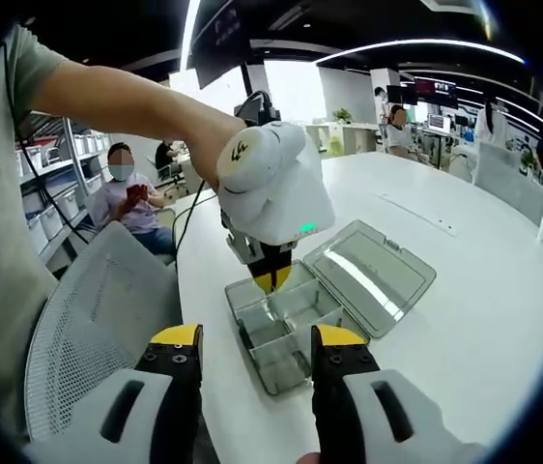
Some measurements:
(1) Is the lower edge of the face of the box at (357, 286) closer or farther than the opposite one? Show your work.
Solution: Normal (right, down, forward): (-0.39, -0.71, -0.59)
Result: Closer.
